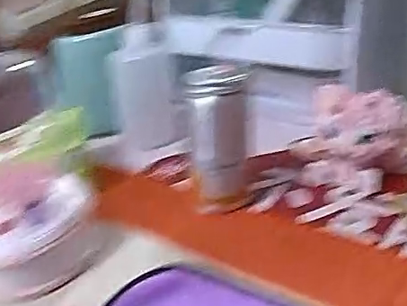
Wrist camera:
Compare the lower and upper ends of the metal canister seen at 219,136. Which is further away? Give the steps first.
Ends: upper 215,64; lower 224,208
Axis, lower to upper (right, down, forward): x=-0.11, y=-0.94, z=-0.34
Result: Lower.
